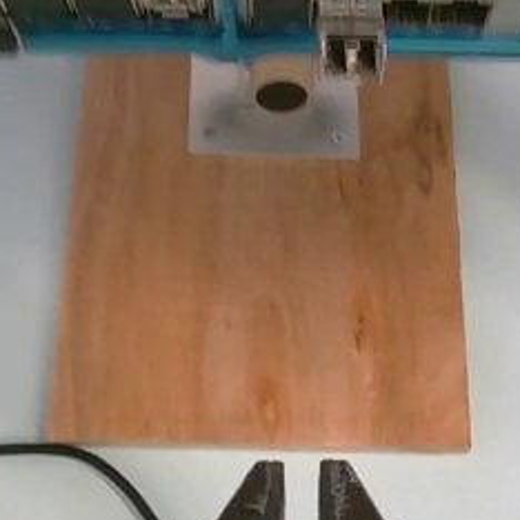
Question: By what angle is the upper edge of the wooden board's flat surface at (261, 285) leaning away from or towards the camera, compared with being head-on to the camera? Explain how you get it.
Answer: Normal (right, down, forward): x=0.04, y=-0.42, z=-0.91
Result: away by 23 degrees

